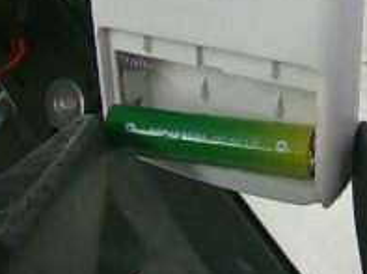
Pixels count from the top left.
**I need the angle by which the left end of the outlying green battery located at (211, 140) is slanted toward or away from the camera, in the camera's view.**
Away by 23°.

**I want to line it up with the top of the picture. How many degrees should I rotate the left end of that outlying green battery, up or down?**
Turn it down by 8°.

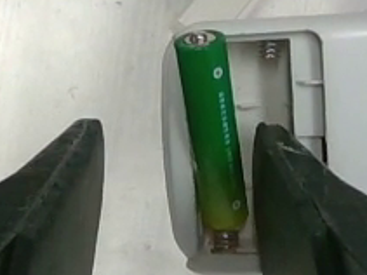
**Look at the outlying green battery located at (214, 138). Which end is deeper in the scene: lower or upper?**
Lower.

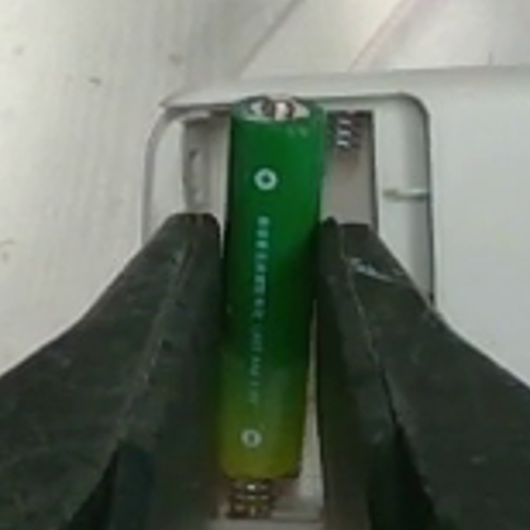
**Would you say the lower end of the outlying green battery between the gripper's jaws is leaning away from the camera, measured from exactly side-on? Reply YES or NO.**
YES

